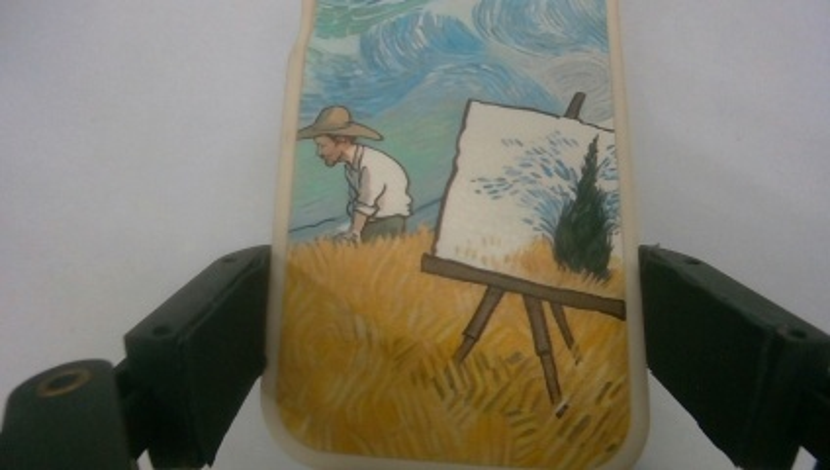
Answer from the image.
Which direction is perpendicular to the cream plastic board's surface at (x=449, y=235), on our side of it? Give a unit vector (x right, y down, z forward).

(0.02, -0.19, -0.98)

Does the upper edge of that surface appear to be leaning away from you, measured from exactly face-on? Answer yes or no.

yes

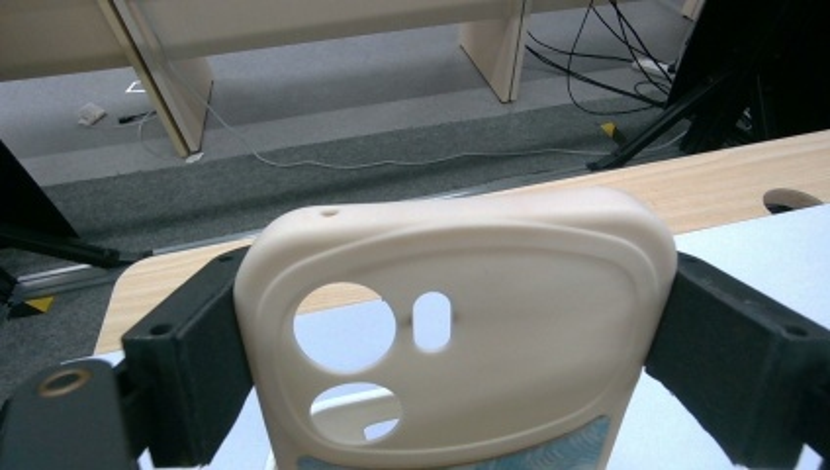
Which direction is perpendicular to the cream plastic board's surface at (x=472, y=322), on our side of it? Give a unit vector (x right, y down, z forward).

(0.08, 0.38, -0.92)

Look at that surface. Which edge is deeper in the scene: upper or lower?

lower

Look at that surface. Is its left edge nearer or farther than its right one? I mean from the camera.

nearer

